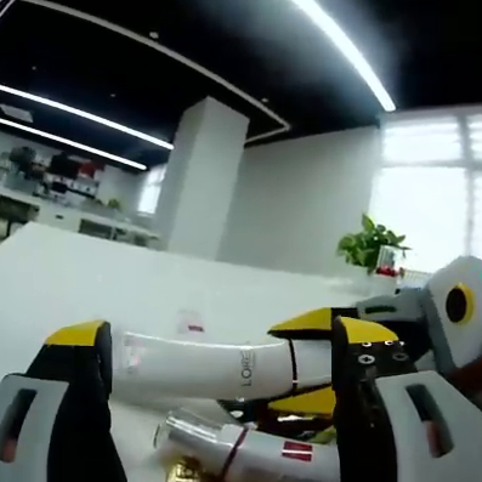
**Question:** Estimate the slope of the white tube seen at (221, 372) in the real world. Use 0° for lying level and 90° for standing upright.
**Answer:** 12°.

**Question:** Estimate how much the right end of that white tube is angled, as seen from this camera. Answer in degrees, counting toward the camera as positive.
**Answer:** -4

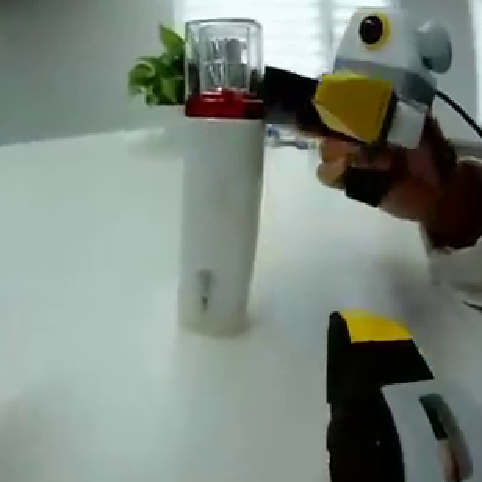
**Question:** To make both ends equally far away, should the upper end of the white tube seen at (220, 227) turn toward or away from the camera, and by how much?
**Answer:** Turn it away from the camera by 24°.

